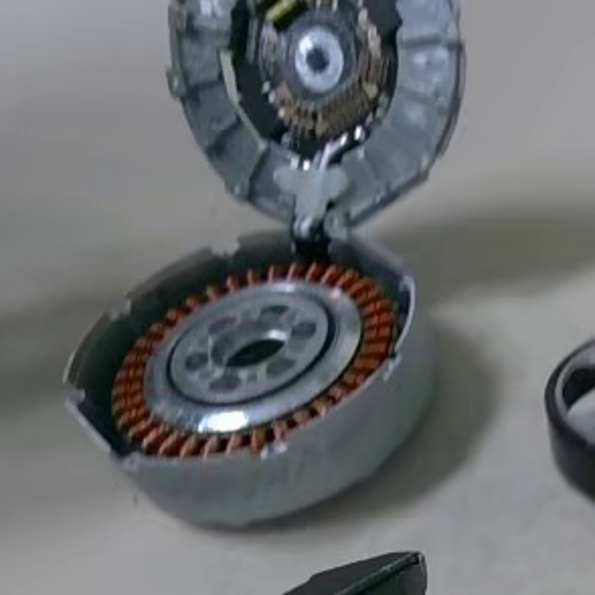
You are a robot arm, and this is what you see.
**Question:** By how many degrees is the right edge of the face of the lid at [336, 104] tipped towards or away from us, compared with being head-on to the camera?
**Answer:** towards us by 26°

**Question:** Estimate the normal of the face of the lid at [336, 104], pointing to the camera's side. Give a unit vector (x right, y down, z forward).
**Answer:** [-0.48, -0.05, -0.88]

